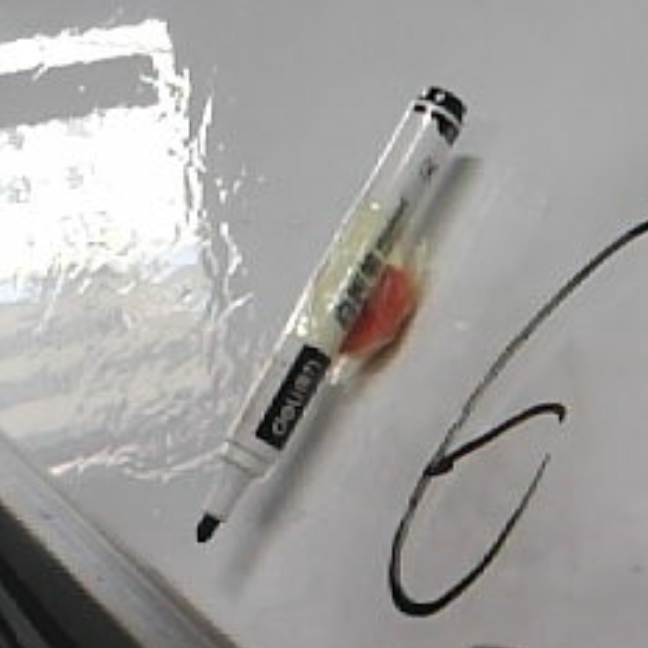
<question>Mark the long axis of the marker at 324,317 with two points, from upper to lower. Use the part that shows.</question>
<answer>449,93 and 198,540</answer>
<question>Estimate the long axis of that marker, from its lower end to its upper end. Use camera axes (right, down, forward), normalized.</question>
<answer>[0.49, -0.87, 0.08]</answer>
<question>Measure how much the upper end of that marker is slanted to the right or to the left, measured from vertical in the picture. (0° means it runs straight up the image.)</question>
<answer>to the right by 29°</answer>
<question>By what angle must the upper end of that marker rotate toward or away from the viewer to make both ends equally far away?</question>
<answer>turn it toward the viewer by 5°</answer>
